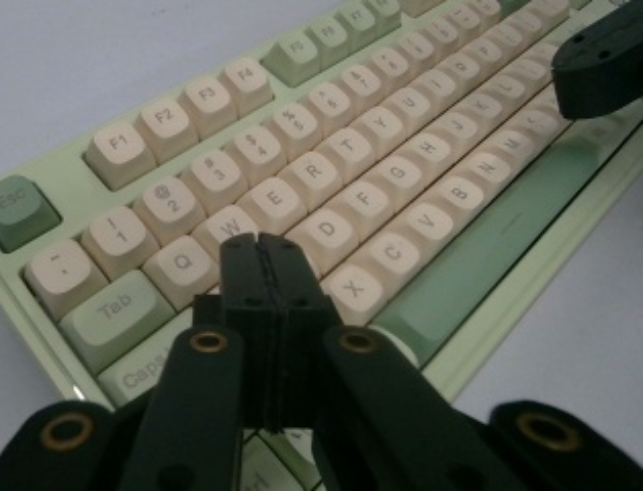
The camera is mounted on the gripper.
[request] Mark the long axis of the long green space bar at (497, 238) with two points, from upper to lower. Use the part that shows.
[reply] (631, 100) and (394, 347)
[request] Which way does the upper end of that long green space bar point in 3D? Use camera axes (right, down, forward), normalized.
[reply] (0.64, -0.54, 0.54)
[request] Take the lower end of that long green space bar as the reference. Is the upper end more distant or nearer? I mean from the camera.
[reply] more distant
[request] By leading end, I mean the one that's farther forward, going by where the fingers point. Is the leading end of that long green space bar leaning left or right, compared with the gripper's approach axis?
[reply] right
